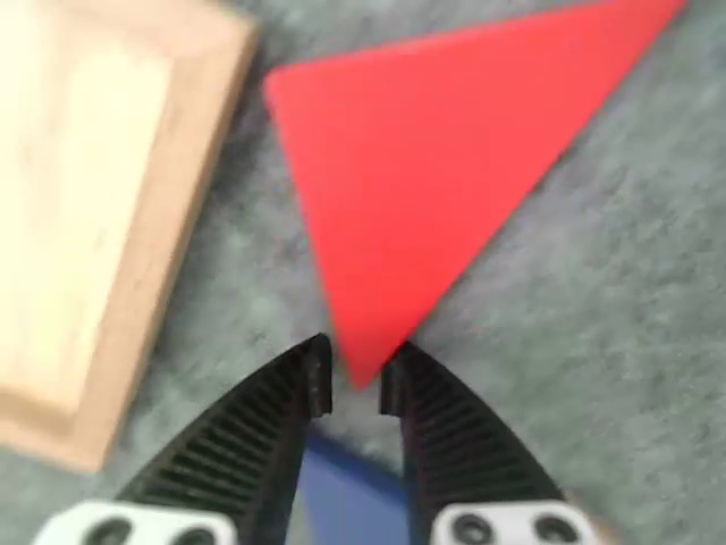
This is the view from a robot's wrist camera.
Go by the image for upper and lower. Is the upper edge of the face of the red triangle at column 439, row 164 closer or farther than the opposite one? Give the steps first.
Normal (right, down, forward): [-0.02, 0.45, -0.89]
Result: Closer
